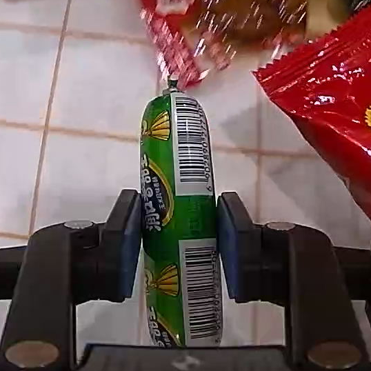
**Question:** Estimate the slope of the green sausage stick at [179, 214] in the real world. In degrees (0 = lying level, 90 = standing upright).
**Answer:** 0°.

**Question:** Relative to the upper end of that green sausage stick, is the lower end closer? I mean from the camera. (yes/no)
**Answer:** Yes.

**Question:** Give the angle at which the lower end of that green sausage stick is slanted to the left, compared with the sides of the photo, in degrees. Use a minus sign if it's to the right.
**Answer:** -4

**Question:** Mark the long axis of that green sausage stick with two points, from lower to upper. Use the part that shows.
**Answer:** [188, 348] and [170, 79]

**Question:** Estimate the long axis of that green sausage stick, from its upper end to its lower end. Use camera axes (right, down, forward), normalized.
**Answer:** [0.07, 0.98, -0.20]

